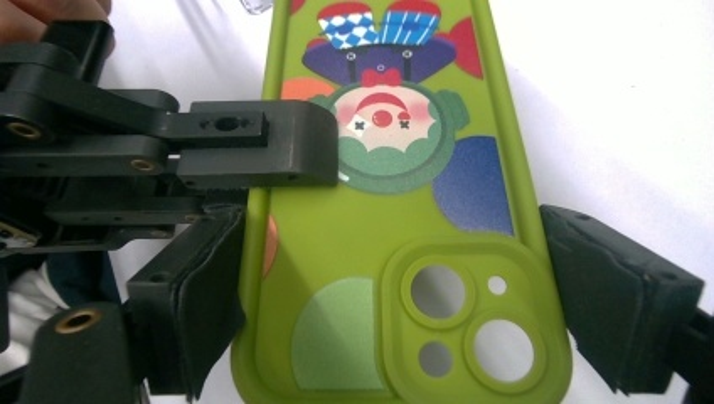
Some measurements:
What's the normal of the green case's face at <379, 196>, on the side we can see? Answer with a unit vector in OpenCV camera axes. (-0.02, -0.36, -0.93)
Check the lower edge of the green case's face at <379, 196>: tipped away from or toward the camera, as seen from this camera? Toward.
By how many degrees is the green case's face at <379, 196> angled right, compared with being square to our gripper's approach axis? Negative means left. -2
